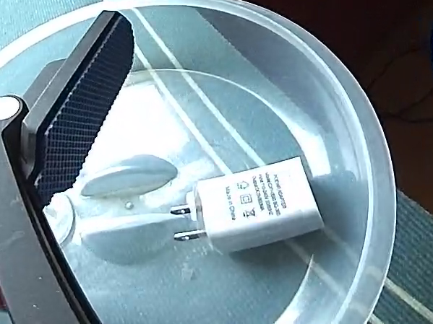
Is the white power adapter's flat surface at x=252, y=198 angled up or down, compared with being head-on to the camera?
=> up
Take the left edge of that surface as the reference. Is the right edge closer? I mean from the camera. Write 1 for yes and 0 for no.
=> 1
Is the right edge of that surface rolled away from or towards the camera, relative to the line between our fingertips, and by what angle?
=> towards the camera by 9°
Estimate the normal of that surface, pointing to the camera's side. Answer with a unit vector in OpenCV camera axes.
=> x=-0.27, y=-0.41, z=-0.87
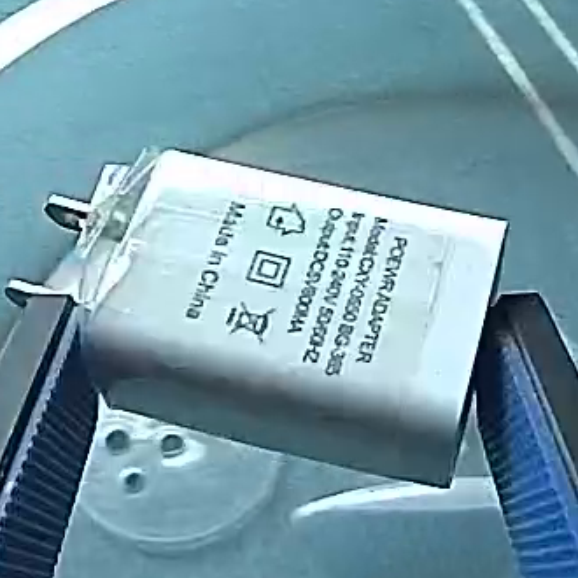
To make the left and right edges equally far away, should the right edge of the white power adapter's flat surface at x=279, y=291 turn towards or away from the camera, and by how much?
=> turn it away from the camera by 7°
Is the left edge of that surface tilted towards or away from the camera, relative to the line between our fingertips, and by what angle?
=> away from the camera by 6°
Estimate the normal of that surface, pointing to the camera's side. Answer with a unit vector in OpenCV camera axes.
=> x=-0.10, y=-0.42, z=-0.90
